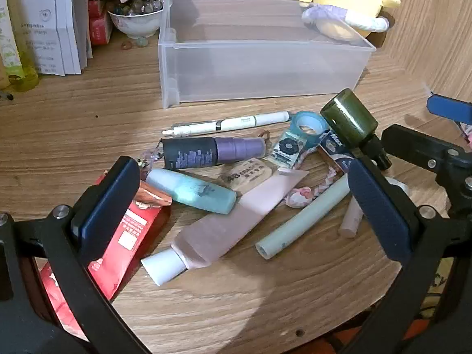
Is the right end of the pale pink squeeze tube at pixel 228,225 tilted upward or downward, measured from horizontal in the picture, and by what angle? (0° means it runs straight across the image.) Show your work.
Ends: right 302,166; left 149,275
Result: Upward by 35°
